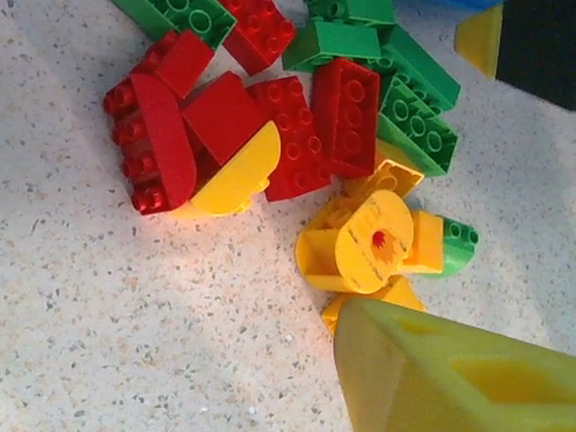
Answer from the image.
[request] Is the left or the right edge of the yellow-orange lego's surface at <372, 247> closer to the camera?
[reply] Left.
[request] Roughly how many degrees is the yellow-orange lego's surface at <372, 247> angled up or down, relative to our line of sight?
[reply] 5° up.
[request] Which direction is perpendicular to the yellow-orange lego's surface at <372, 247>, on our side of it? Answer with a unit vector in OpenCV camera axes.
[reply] (0.64, -0.09, -0.77)
